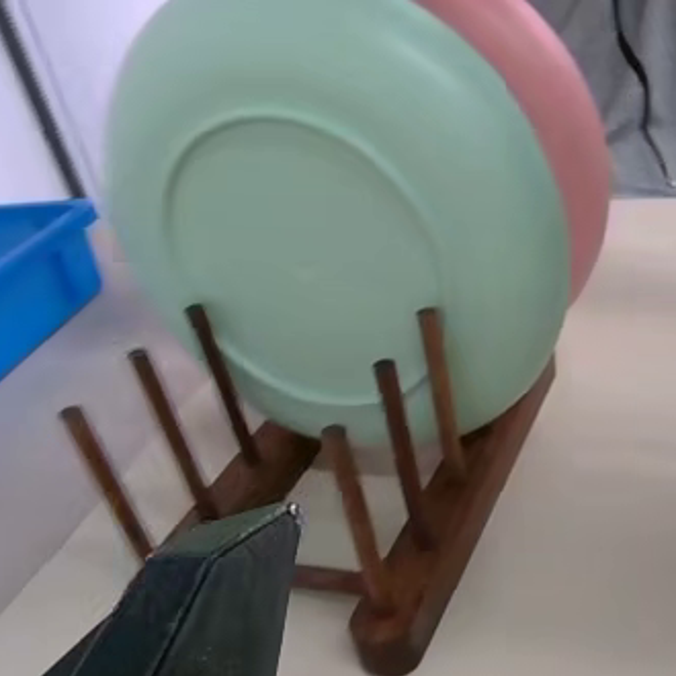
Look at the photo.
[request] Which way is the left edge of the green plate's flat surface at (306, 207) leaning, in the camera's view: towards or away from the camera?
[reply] Away
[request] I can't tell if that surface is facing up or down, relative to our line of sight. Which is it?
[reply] Down
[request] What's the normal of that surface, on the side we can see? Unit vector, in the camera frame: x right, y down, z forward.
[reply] (-0.41, 0.50, -0.76)
